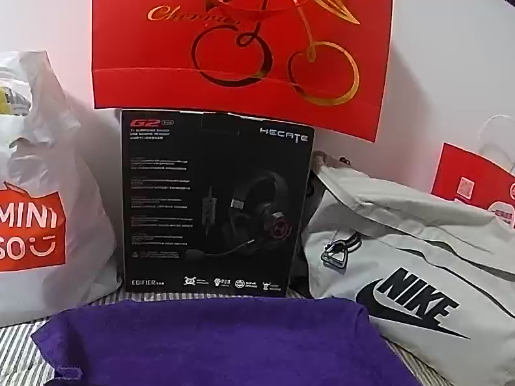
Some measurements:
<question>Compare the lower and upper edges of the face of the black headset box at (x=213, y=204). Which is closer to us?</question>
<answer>upper</answer>
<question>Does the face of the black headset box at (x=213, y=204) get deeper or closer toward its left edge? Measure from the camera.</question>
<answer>closer</answer>
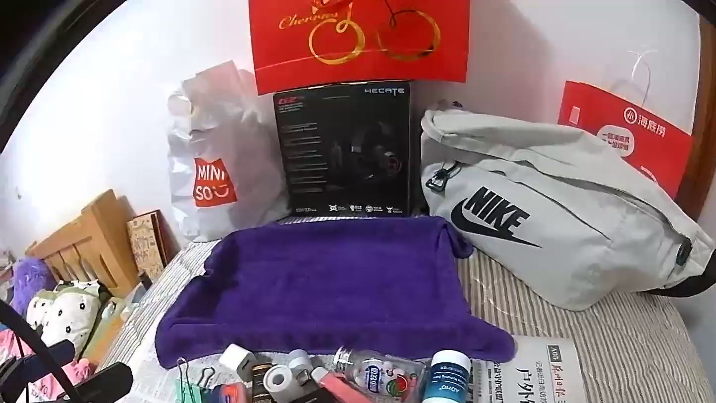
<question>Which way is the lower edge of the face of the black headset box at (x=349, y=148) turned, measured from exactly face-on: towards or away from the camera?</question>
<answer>away</answer>
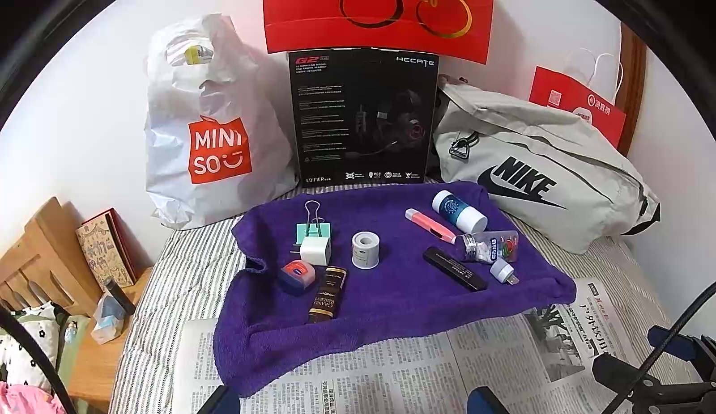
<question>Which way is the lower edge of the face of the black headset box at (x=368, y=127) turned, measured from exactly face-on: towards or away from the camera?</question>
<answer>away</answer>
